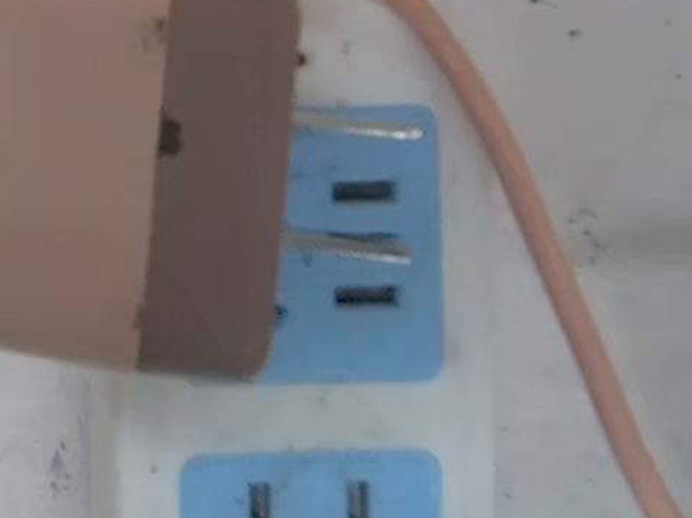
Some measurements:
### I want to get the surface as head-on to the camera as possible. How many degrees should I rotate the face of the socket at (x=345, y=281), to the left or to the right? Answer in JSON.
{"turn": "left", "degrees": 20}

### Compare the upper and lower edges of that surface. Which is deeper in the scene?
The lower edge.

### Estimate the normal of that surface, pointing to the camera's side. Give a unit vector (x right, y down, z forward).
[0.33, 0.13, -0.93]

